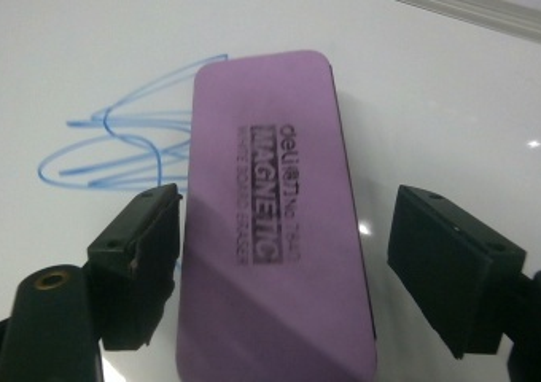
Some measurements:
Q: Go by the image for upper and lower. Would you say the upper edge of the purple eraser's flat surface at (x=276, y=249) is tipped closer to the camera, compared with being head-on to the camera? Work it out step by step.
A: Normal (right, down, forward): (-0.09, -0.38, -0.92)
Result: No
